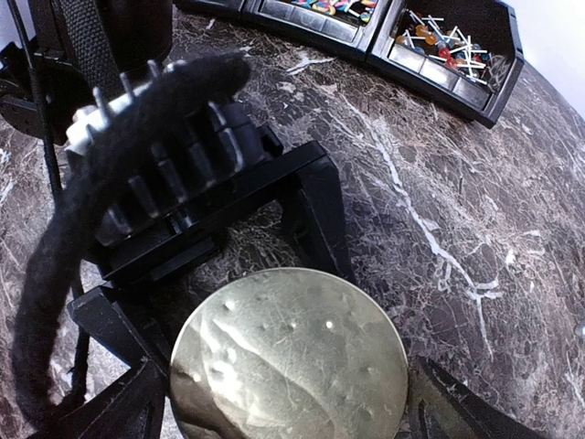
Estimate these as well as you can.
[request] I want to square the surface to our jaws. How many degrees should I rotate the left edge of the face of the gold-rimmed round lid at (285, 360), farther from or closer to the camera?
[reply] 0 degrees.
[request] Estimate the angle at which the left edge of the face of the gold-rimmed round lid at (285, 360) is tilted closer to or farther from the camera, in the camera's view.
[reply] 0 degrees.
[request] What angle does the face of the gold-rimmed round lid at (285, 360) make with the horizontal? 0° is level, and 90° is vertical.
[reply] 5 degrees.
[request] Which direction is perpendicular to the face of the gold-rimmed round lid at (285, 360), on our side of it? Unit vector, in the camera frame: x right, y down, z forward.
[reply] [0.02, -0.44, -0.90]
